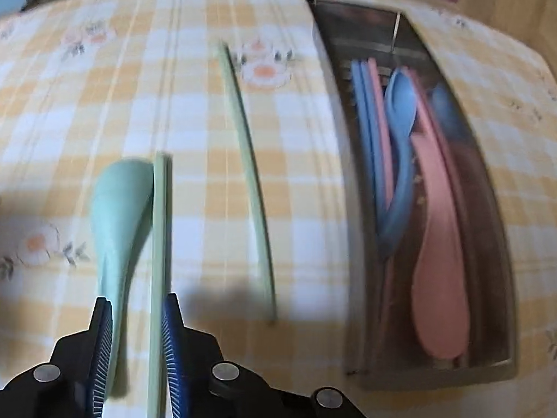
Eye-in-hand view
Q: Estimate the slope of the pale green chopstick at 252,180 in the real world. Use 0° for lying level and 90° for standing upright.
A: 0°
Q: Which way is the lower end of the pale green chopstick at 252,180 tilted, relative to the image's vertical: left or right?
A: right
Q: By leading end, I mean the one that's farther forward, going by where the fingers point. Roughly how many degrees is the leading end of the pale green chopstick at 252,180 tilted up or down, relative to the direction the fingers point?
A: up by 48°
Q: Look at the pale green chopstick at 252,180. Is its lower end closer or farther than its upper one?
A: closer
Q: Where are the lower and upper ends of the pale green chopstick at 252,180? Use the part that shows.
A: 271,322 and 219,42
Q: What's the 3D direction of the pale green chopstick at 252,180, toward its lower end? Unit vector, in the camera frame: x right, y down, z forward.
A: x=0.17, y=0.86, z=-0.48
